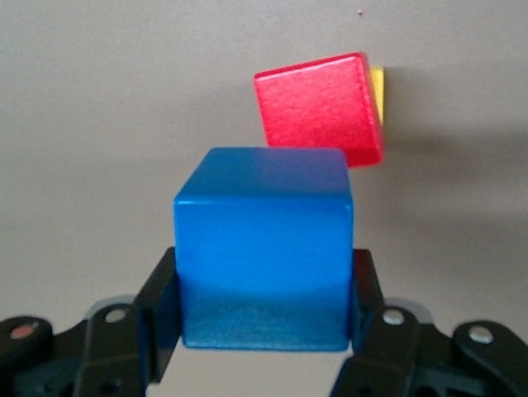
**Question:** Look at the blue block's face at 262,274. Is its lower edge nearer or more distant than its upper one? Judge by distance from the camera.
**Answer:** more distant

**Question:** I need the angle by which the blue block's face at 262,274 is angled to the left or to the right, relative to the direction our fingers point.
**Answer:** left by 3°

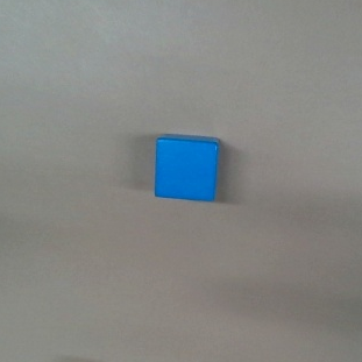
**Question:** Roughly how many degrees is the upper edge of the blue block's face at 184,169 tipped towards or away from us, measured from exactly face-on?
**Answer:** towards by 6°

